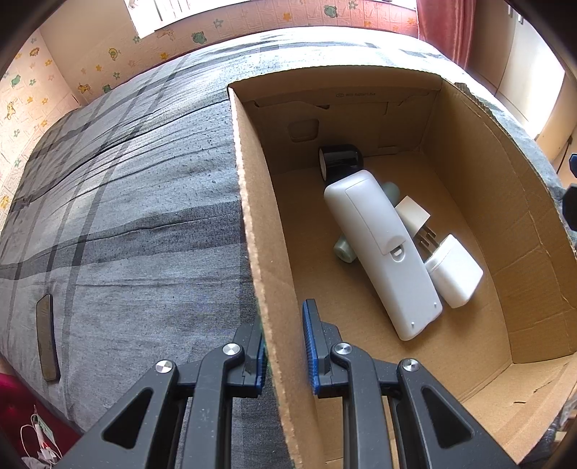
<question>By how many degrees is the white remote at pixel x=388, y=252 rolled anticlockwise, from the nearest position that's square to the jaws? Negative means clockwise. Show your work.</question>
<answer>Ends: upper x=342, y=176; lower x=424, y=332
Axis, lower to upper (right, down, forward): (-0.49, -0.86, 0.15)
Fingers: (-0.03, -0.20, 0.98)
Result: 31</answer>
